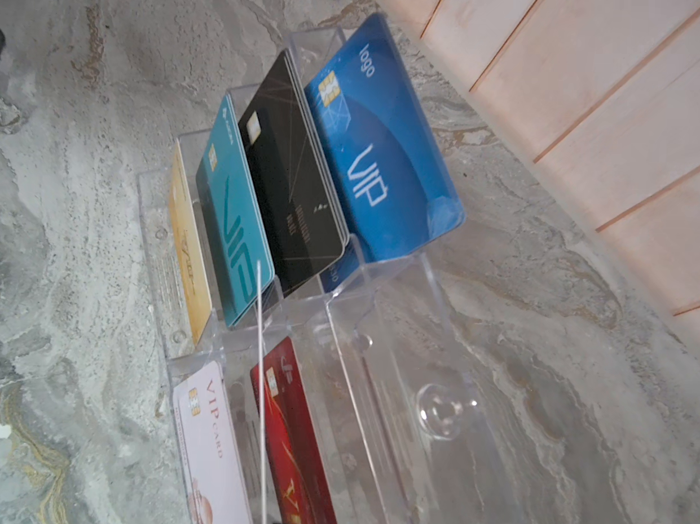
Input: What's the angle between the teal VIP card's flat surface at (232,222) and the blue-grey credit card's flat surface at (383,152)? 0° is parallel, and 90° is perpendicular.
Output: 15°
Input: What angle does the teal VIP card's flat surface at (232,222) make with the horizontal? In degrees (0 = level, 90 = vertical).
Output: 66°
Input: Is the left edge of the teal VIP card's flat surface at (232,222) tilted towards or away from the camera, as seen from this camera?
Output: Away from the camera
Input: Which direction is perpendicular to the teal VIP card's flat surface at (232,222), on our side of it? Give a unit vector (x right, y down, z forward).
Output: [-0.70, -0.06, -0.71]
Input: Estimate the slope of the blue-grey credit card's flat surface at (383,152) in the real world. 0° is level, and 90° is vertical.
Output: 51°
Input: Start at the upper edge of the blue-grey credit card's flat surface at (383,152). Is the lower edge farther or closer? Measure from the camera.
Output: Closer
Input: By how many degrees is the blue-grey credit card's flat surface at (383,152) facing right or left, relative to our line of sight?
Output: 28° left
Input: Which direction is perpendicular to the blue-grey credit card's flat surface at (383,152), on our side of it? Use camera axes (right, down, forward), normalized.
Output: [-0.50, -0.17, -0.85]
